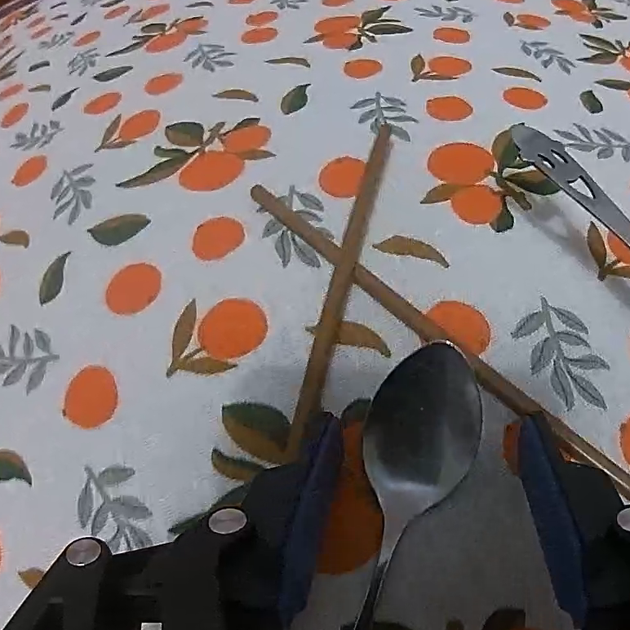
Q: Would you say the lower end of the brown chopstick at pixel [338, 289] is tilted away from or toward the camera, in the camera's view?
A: Toward
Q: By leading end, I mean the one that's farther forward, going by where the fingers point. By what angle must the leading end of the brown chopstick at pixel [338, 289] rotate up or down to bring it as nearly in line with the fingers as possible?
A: Turn it down by 41°
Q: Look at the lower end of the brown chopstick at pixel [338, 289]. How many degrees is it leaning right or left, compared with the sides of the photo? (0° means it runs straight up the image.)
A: Left by 16°
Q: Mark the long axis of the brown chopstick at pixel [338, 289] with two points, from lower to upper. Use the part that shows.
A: [295, 456] and [388, 125]
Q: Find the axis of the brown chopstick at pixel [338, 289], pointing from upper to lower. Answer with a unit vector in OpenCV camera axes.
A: (-0.25, 0.84, -0.48)
